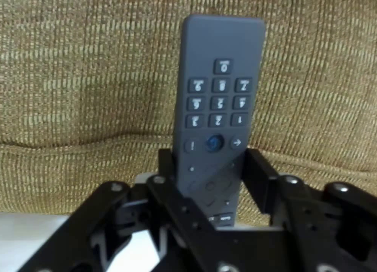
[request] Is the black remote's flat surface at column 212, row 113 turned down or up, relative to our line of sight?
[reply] down
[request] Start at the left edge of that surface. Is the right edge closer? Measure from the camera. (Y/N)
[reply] N
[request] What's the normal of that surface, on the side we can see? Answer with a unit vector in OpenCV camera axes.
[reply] [0.31, 0.29, -0.91]
